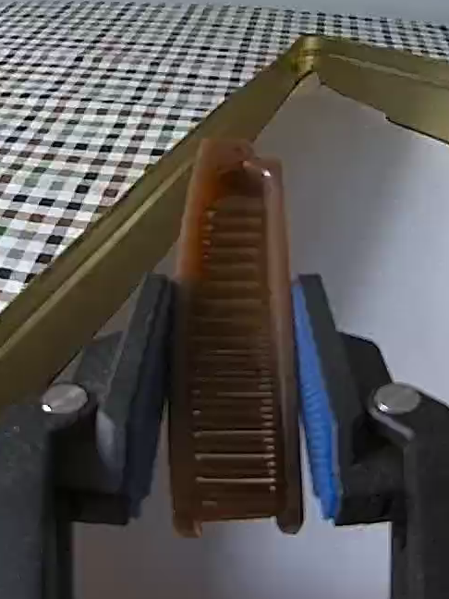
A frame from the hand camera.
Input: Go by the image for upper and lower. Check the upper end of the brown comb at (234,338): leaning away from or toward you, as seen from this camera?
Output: Away.
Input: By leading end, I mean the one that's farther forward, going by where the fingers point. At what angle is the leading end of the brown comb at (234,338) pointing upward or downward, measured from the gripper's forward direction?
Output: 31° up.
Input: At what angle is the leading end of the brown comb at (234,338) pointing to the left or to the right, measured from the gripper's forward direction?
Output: 0°.
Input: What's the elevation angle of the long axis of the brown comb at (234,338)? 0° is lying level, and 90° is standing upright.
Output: 14°.
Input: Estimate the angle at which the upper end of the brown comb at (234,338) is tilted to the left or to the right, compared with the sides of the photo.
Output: 1° left.
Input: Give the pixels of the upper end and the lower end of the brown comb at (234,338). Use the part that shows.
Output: (232,139) and (237,534)
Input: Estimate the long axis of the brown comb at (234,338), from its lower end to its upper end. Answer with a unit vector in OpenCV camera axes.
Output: (0.00, -0.88, 0.47)
